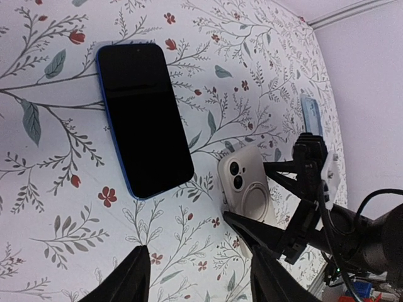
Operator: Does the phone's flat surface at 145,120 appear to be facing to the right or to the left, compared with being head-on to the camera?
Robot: Right.
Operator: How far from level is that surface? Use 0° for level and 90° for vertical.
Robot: 1 degree.
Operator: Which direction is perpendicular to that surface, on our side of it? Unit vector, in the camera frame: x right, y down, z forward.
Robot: x=0.62, y=-0.07, z=-0.78
